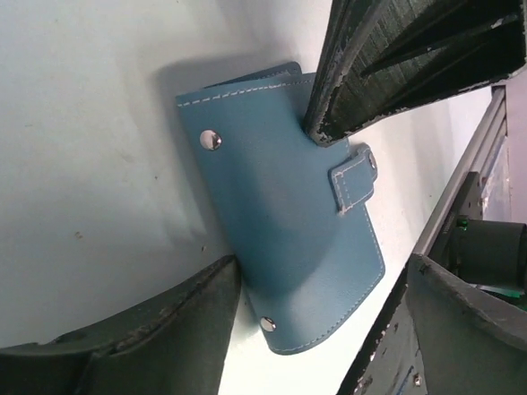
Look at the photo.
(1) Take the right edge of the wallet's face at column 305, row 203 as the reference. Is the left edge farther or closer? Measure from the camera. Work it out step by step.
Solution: Normal (right, down, forward): x=0.64, y=-0.02, z=-0.77
Result: closer
